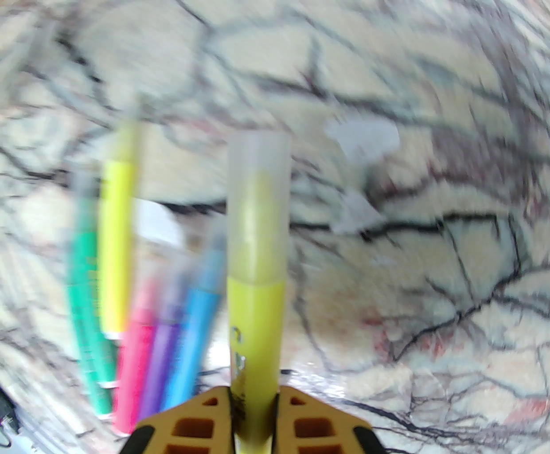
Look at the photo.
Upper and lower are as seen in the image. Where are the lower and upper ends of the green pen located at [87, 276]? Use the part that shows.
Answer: [107, 388] and [85, 162]
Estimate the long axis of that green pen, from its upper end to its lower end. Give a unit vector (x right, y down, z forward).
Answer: [0.07, 1.00, -0.05]
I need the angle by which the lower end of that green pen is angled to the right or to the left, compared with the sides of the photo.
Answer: Right by 5 deg
